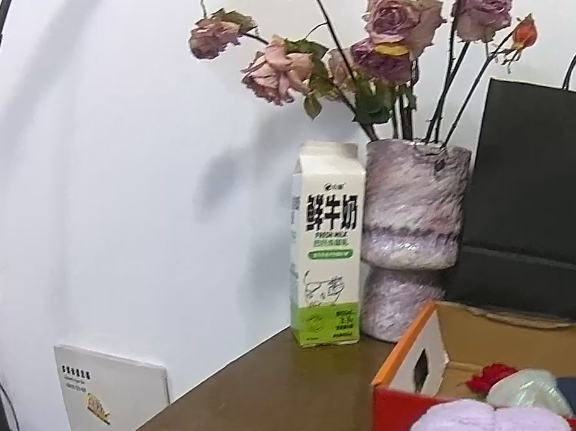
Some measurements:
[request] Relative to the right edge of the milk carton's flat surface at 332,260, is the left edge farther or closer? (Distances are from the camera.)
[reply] Closer.
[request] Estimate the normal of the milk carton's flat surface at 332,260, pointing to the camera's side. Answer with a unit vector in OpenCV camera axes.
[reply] [0.13, 0.06, -0.99]
